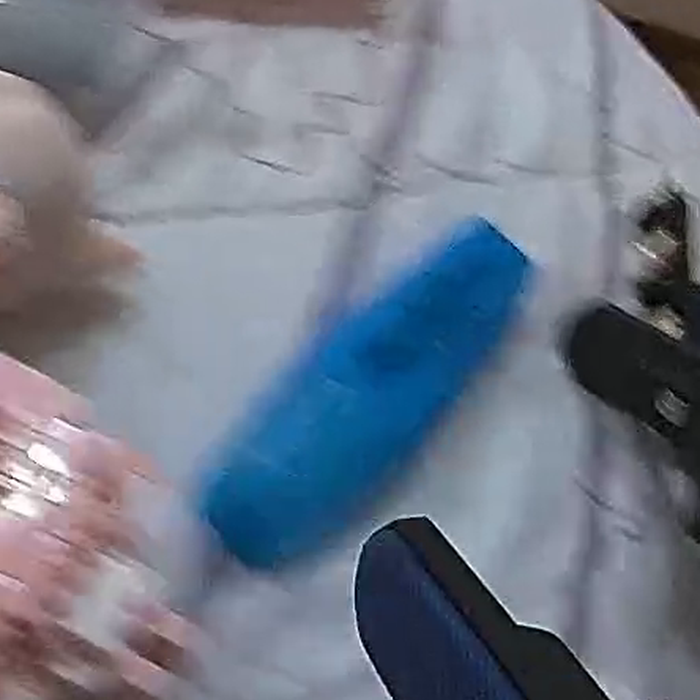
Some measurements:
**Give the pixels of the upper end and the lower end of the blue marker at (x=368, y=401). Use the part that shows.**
(x=505, y=235) and (x=220, y=558)

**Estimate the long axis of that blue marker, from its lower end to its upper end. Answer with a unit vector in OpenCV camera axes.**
(0.48, -0.49, 0.72)

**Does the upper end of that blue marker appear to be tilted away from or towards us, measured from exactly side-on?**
away from us

